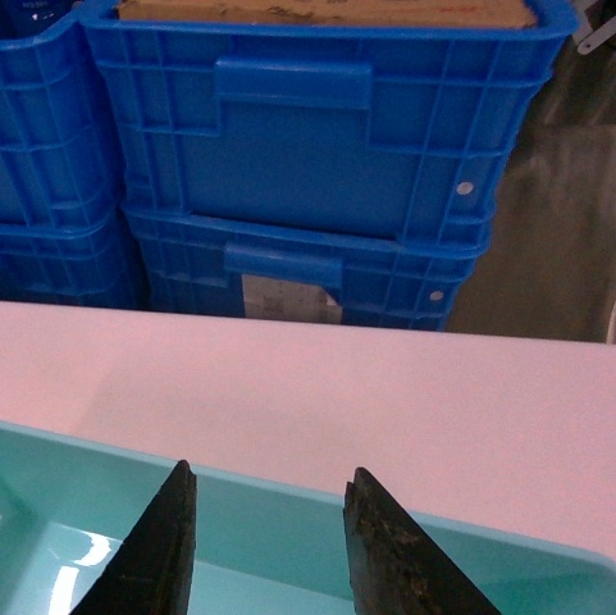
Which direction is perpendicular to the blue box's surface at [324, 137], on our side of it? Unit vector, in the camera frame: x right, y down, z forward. x=-0.16, y=0.75, z=-0.64
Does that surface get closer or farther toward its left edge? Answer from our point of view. farther
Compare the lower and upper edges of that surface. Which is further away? lower
